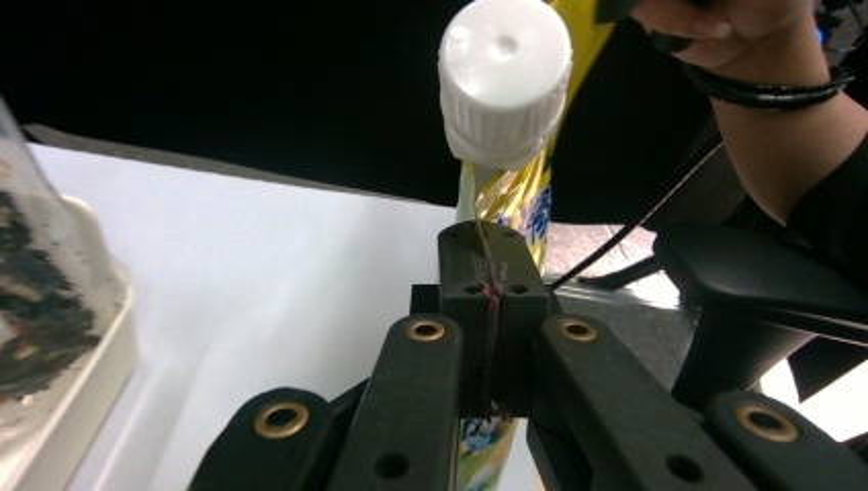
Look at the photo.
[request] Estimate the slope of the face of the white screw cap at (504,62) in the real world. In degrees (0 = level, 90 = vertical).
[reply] 46 deg
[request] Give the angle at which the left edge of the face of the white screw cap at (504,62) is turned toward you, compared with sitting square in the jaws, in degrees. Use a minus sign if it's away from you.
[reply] -6
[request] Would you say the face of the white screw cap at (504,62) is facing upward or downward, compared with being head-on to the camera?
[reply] upward
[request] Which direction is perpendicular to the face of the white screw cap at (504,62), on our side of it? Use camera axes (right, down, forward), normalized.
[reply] [-0.11, -0.14, -0.98]
